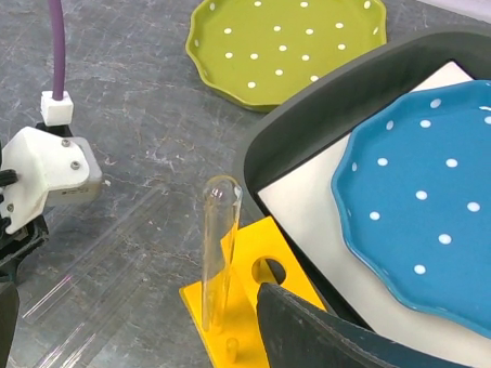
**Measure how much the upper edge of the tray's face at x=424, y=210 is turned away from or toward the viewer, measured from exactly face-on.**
away from the viewer by 28 deg

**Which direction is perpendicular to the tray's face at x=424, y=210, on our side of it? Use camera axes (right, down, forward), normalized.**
(-0.03, -0.51, -0.86)

